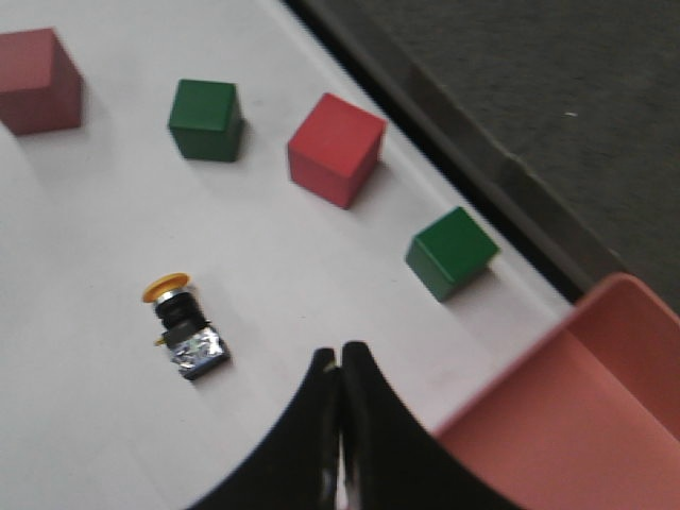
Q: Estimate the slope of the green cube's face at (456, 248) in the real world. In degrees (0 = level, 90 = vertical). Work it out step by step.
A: Normal (right, down, forward): x=0.00, y=-0.34, z=-0.94
Up: x=0.03, y=-0.34, z=-0.94
Result: 2 degrees.
